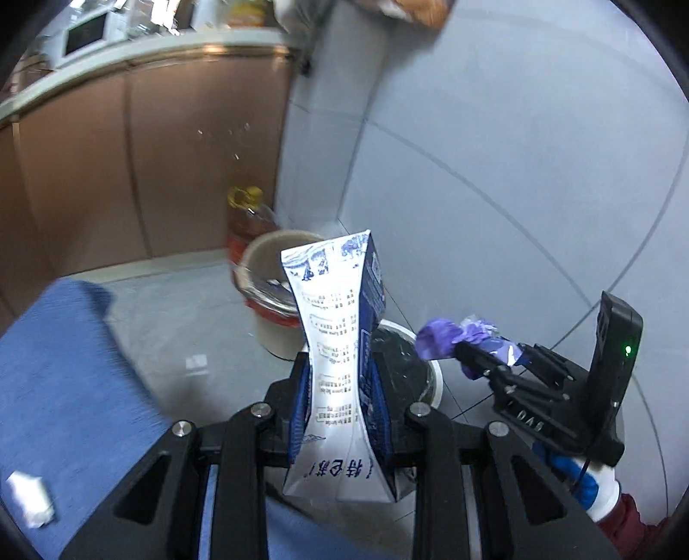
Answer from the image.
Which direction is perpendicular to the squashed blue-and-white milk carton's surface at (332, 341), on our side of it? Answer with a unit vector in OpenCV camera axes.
x=-0.24, y=-0.56, z=-0.79
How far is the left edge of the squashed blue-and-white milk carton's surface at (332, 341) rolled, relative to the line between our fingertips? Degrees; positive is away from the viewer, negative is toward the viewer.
15
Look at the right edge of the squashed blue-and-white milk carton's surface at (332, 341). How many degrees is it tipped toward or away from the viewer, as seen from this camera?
Toward by 17 degrees
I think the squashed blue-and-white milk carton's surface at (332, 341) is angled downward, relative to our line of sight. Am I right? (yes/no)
No
